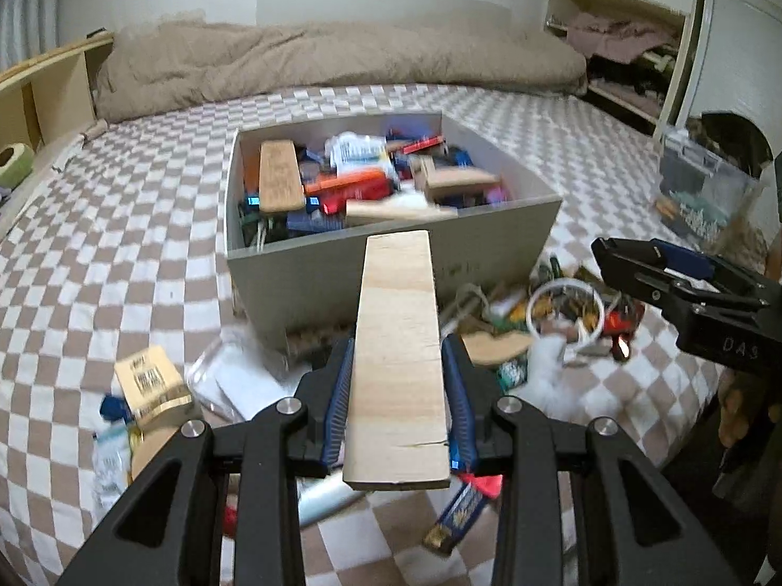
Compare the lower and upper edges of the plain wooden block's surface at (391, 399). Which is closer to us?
the lower edge
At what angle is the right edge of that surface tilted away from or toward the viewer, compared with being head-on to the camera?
2° toward the viewer
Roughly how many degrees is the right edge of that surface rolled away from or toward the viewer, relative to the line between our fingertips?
2° toward the viewer
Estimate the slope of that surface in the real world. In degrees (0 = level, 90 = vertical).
6°
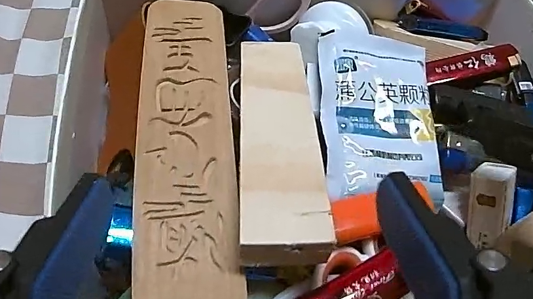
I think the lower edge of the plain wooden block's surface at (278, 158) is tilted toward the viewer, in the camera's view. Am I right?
yep
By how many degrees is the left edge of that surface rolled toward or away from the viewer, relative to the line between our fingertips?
0°
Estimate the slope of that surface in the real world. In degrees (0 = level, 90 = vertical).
16°
